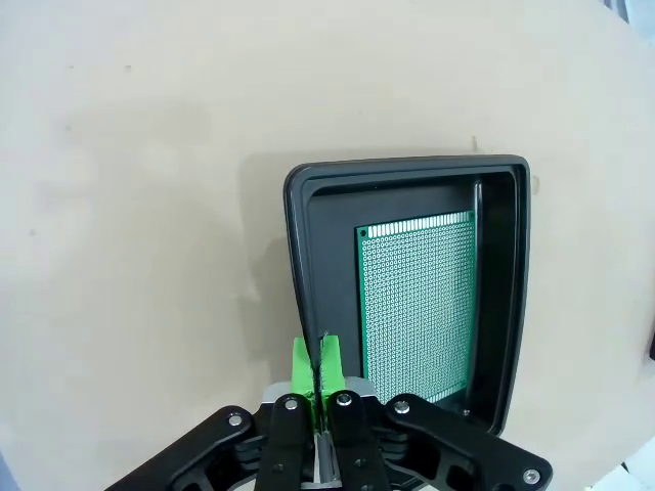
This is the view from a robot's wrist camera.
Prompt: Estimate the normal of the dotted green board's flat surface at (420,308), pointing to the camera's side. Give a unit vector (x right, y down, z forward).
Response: x=0.36, y=0.17, z=-0.92

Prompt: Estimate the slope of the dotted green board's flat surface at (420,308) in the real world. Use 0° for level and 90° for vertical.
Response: 6°

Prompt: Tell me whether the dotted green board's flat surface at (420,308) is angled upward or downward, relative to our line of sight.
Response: Downward

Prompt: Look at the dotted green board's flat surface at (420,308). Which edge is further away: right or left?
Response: The right edge

